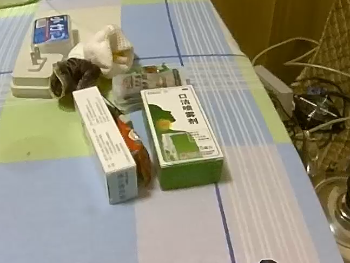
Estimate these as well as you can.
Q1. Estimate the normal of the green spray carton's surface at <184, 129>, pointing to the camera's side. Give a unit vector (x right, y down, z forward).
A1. x=0.02, y=-0.76, z=-0.65

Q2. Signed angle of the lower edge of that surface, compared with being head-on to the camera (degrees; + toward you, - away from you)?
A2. 50

